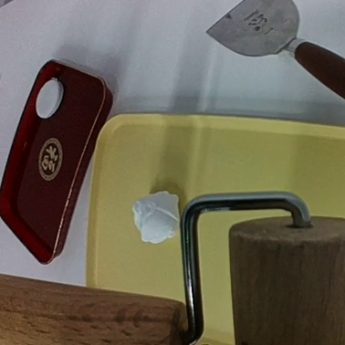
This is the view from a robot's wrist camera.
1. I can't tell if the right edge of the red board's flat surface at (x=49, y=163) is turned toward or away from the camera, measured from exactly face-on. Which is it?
Toward the camera.
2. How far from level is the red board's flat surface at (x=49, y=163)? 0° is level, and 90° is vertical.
0 degrees.
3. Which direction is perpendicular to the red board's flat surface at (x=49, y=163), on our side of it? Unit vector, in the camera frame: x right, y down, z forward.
[-0.52, -0.10, -0.85]
